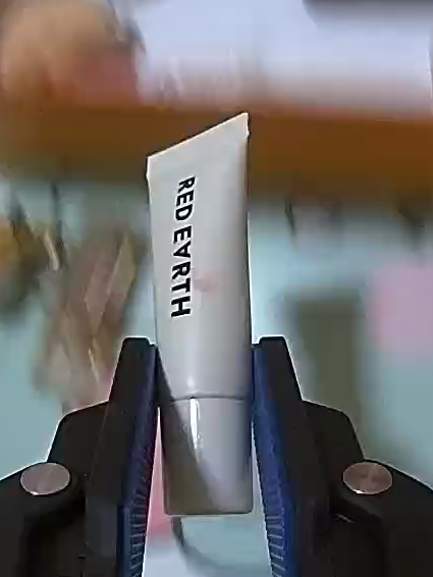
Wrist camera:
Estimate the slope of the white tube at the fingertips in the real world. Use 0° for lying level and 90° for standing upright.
6 degrees
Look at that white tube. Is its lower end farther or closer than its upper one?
closer
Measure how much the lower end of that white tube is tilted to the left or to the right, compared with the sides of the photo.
right by 1 degree
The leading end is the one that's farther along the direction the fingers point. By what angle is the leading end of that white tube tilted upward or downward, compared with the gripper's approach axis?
up by 45 degrees
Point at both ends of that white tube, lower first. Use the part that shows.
(207, 515) and (199, 114)
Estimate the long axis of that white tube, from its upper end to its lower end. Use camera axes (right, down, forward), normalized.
(0.03, 0.93, -0.37)
